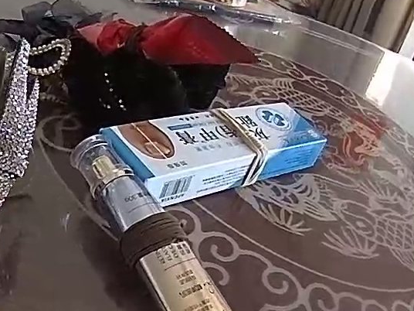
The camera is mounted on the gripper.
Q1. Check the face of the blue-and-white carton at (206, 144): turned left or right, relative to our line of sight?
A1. Right.

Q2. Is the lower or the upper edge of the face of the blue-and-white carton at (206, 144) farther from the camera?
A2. Upper.

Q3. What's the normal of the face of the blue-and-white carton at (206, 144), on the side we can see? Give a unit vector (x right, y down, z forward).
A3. [0.31, -0.78, -0.54]

